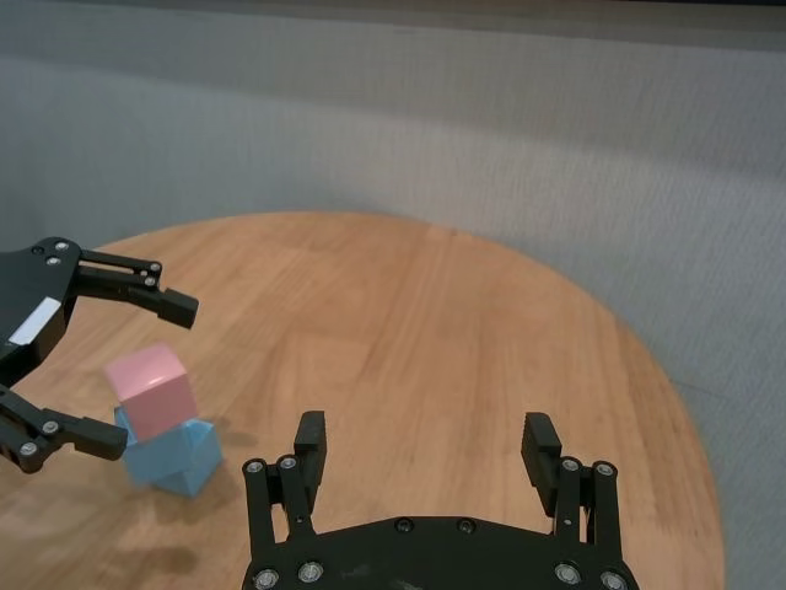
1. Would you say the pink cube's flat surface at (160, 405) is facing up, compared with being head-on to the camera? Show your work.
Normal (right, down, forward): [0.62, 0.43, -0.66]
Result: no
